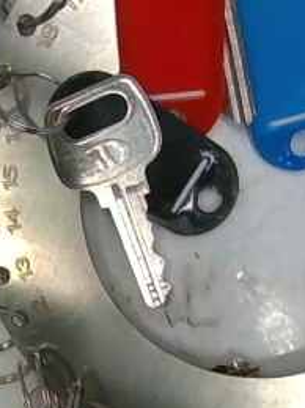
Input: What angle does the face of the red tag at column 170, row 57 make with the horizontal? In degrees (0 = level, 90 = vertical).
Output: 4 degrees
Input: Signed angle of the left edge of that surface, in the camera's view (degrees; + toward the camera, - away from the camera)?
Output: 0
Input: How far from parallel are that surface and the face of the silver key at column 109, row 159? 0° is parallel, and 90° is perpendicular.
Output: 14 degrees
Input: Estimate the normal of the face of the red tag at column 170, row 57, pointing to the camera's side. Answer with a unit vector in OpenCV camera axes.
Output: x=-0.03, y=-0.03, z=-1.00
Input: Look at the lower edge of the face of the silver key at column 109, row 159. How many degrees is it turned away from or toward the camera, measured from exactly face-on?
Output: away by 7 degrees
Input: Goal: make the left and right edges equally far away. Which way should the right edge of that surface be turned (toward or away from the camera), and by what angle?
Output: turn it toward the camera by 1 degree
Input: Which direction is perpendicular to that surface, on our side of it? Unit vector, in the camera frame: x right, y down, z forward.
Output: x=0.09, y=0.20, z=-0.98
